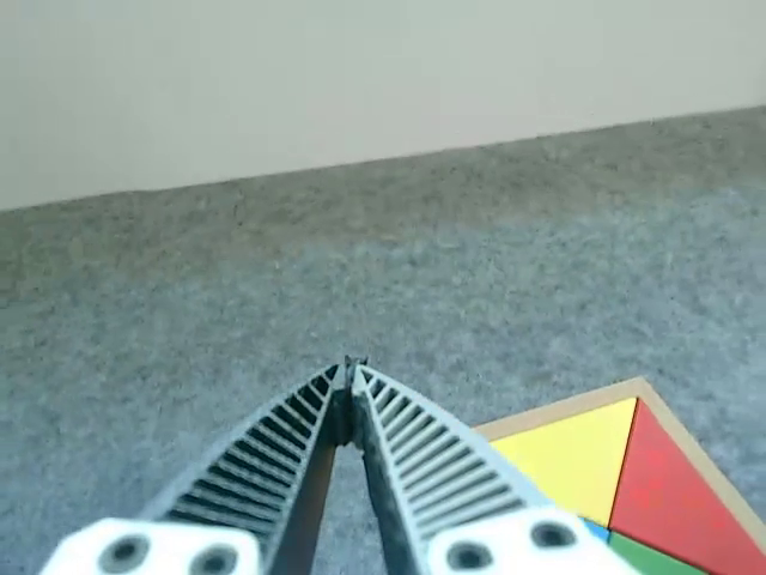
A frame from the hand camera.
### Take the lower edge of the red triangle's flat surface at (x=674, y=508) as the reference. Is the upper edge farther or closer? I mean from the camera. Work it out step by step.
Normal (right, down, forward): x=-0.05, y=-0.75, z=-0.66
Result: Farther

